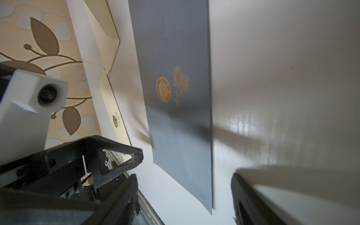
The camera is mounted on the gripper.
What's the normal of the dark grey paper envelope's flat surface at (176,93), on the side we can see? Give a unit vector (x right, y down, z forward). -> [-0.73, 0.26, -0.63]
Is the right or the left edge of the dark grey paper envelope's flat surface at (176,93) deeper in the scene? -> left
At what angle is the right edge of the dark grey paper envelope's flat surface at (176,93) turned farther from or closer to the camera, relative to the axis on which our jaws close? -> closer by 45°
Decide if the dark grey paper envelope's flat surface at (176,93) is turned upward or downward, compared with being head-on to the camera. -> down
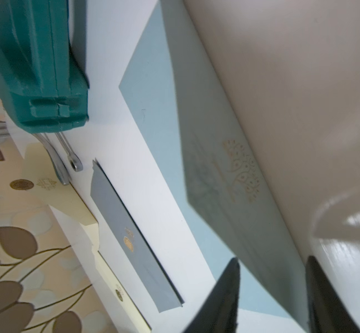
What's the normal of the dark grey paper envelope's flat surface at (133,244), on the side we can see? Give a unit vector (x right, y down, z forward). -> [-0.81, 0.31, -0.50]
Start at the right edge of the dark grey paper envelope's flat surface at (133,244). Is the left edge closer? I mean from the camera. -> no
